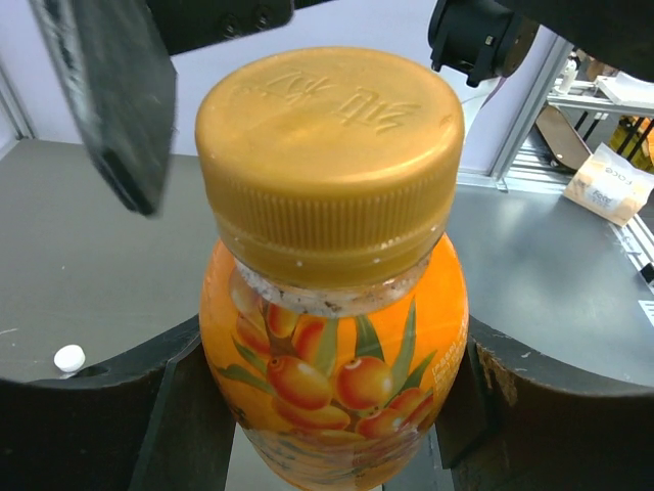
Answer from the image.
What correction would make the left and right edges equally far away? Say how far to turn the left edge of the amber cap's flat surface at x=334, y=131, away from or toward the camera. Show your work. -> Normal (right, down, forward): (0.00, -0.61, -0.79)
Result: turn it away from the camera by 1°
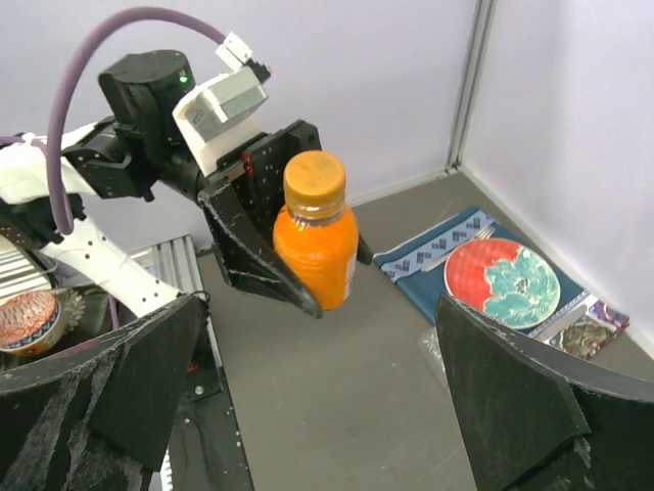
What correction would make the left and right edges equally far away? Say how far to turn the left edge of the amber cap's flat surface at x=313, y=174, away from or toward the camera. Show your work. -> Normal (right, down, forward): (-0.01, -0.53, -0.85)
Result: turn it toward the camera by 3°
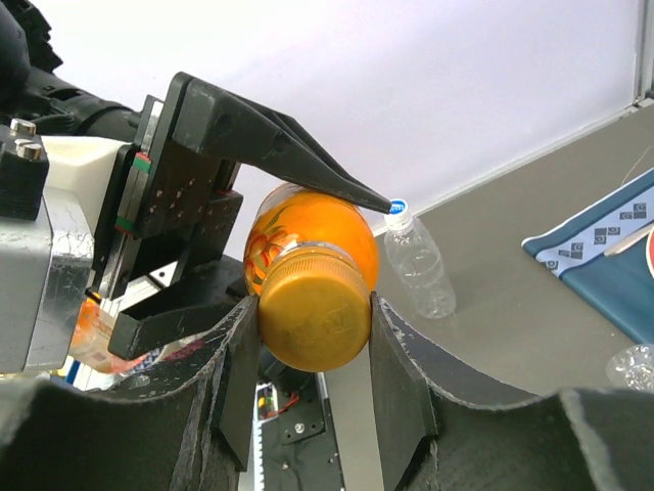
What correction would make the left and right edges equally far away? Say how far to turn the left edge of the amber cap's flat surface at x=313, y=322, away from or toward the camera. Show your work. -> Normal (right, down, forward): (0.00, 0.36, -0.93)
Result: turn it toward the camera by 2°
